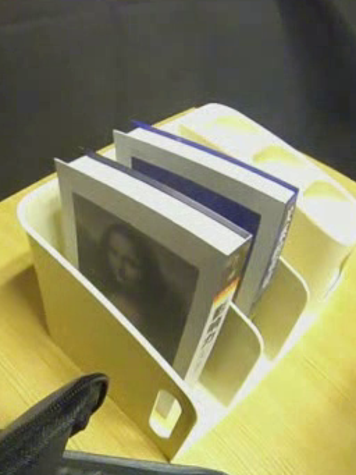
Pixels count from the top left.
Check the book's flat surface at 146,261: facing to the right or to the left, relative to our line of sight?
Left.
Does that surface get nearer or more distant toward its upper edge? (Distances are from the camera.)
Nearer.
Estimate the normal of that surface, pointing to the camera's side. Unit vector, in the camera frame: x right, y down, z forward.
x=-0.65, y=0.39, z=-0.65
